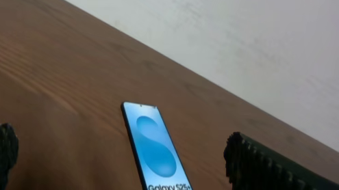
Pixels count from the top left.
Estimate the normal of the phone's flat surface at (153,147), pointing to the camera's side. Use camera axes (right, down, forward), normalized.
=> (0.53, -0.68, -0.51)
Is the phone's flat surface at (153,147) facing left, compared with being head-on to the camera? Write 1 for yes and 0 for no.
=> 0
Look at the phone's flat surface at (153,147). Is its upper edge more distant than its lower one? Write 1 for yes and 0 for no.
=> 1
